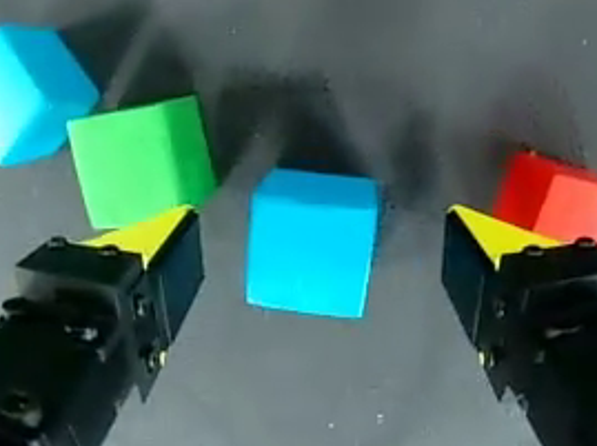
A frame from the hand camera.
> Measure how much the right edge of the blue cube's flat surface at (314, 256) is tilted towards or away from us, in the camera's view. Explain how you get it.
Normal (right, down, forward): x=-0.11, y=0.33, z=-0.94
Result: towards us by 5 degrees
